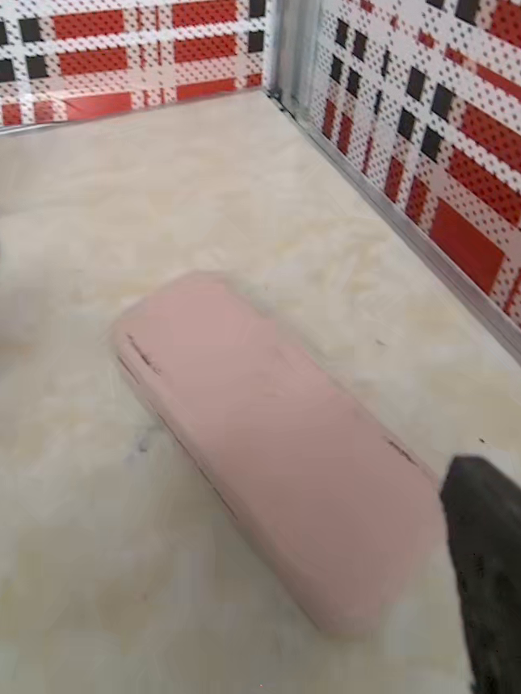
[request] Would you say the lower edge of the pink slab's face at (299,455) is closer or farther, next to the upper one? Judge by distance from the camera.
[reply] closer
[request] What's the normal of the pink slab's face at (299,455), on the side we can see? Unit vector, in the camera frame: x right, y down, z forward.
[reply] x=0.03, y=-0.60, z=-0.80
